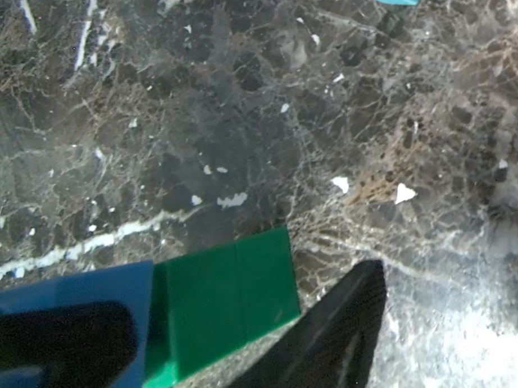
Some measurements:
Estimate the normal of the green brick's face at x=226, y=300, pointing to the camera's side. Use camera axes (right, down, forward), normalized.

(0.54, -0.20, -0.82)

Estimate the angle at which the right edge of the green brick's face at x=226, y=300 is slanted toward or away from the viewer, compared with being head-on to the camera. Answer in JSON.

{"direction": "away", "degrees": 31}

